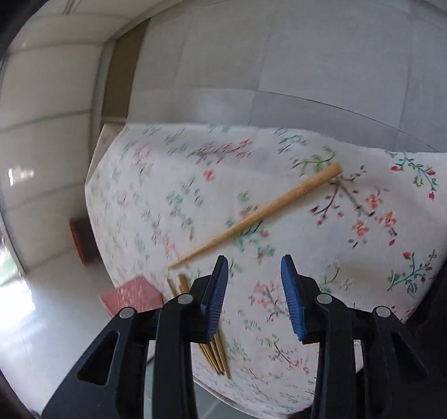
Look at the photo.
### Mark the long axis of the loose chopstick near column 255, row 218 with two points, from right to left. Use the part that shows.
column 341, row 166 and column 168, row 269

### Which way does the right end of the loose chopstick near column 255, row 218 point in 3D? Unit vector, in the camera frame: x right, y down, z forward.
(0.60, -0.44, -0.67)

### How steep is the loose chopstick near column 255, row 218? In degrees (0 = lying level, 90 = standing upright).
1 deg

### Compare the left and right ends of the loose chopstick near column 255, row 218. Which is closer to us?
right

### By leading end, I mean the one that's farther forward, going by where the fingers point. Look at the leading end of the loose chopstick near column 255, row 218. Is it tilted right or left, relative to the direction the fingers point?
left

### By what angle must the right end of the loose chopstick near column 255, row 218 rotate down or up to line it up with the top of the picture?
turn it 31 deg down

